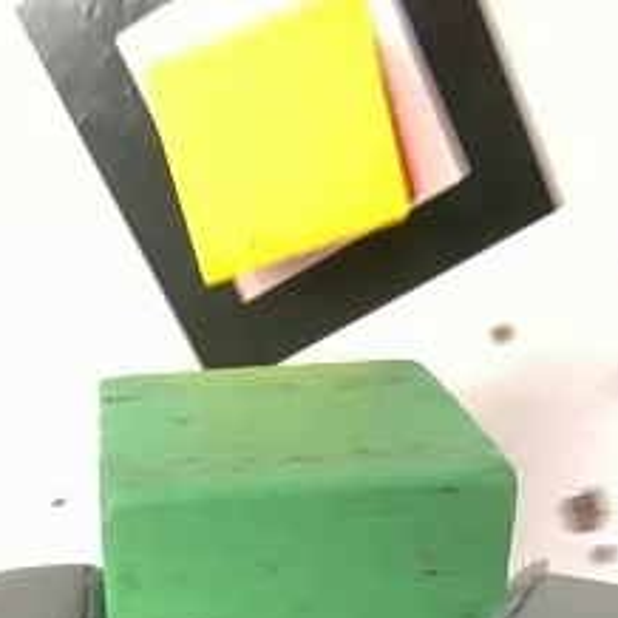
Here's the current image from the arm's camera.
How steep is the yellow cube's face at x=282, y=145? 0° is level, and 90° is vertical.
1 deg

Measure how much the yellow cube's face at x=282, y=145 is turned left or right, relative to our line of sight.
right by 4 deg

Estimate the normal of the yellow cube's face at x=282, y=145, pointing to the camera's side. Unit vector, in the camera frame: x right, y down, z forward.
(0.09, 0.12, -0.99)

